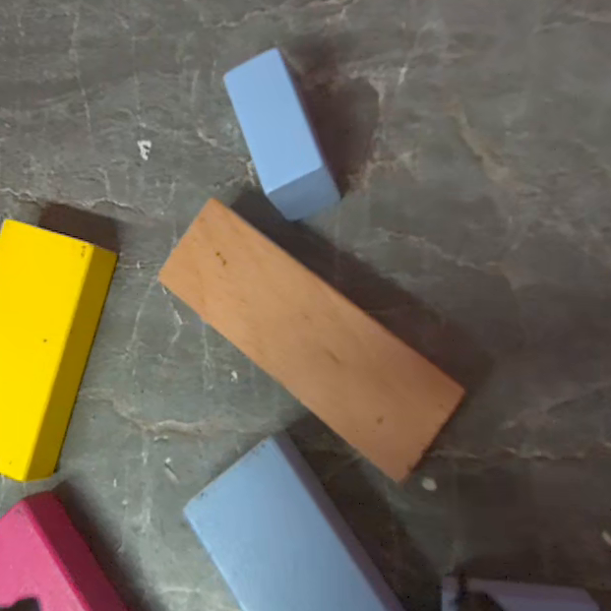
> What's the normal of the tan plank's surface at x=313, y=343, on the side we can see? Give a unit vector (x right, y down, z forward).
(-0.19, -0.09, -0.98)
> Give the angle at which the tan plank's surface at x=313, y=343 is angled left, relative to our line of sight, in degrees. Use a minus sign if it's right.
10
